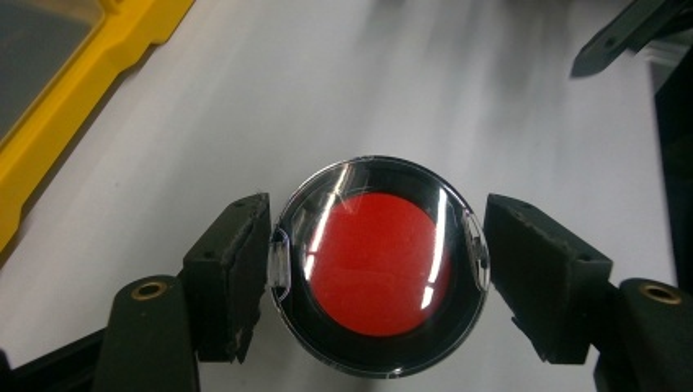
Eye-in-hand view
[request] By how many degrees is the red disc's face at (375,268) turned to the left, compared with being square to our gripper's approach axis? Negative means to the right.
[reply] -1
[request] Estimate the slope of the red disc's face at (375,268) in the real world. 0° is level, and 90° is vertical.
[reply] 5 degrees.
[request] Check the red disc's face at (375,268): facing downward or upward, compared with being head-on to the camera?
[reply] Upward.
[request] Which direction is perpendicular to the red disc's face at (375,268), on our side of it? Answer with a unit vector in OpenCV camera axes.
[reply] (0.01, -0.34, -0.94)
